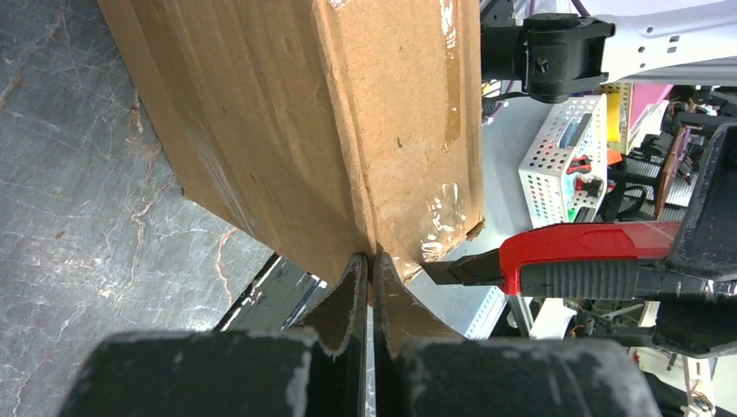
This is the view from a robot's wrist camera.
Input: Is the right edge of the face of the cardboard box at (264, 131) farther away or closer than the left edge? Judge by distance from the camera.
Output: Closer
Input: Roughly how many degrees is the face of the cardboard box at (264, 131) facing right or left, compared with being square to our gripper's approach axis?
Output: Left by 43 deg
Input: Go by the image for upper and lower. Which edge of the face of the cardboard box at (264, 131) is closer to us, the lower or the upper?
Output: Upper
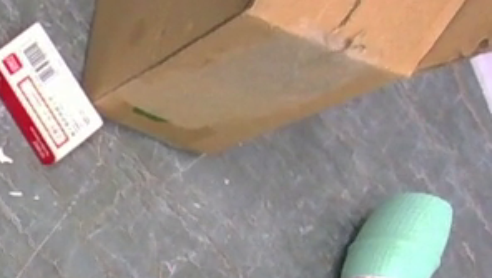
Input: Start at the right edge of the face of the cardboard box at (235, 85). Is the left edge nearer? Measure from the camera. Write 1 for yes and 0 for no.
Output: 0
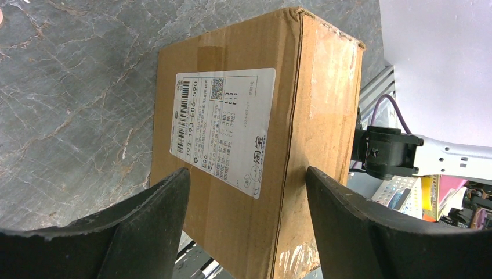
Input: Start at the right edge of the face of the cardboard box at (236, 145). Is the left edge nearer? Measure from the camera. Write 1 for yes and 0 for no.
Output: 0
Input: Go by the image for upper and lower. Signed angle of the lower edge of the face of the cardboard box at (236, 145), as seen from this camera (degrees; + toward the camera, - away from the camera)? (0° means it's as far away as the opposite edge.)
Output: 0
